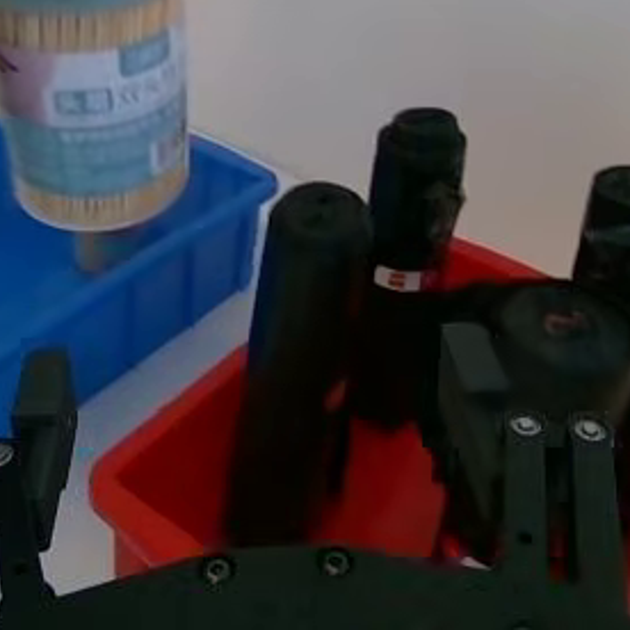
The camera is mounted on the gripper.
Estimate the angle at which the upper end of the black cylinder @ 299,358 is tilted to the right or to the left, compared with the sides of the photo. 10 degrees right
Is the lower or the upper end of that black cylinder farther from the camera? lower
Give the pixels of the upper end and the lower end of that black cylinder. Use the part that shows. 328,183 and 267,551
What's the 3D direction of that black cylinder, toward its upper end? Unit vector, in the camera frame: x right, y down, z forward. [0.14, -0.77, -0.63]
